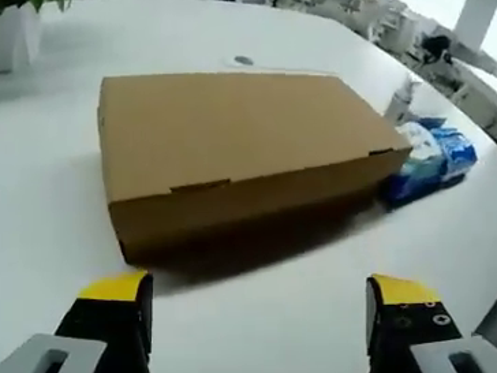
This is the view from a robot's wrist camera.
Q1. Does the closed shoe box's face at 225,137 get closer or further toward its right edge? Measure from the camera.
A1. Further.

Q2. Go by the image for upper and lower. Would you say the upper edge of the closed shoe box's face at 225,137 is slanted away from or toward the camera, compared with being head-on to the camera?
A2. Away from the camera.

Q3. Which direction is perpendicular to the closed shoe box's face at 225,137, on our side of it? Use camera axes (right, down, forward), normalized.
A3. (0.22, -0.65, -0.73)

